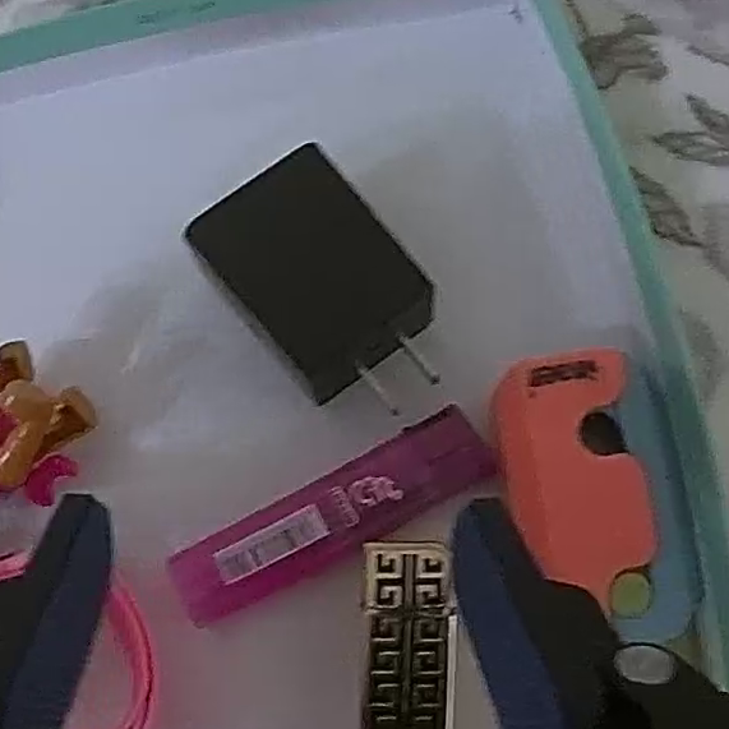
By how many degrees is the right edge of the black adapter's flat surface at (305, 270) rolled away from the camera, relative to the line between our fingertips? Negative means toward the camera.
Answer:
-6
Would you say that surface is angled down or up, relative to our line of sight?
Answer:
up
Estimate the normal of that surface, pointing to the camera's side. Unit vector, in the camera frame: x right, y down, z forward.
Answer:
[0.01, -0.28, -0.96]
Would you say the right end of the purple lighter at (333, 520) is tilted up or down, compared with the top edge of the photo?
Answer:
up
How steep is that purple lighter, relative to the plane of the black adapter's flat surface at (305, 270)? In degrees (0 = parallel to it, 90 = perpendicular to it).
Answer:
2°
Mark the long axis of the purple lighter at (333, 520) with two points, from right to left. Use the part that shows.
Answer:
(481, 432) and (181, 601)
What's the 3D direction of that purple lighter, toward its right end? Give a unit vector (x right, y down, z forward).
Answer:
[0.86, -0.49, 0.12]
